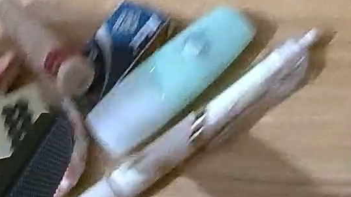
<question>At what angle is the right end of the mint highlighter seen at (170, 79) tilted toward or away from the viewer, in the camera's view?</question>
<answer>away from the viewer by 7 degrees</answer>
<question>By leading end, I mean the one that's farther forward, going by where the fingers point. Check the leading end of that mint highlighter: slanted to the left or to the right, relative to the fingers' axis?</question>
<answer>to the right</answer>
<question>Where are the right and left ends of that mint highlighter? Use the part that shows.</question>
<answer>(244, 12) and (96, 145)</answer>
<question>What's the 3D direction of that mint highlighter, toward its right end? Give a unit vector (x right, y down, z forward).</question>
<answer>[0.73, -0.67, 0.10]</answer>
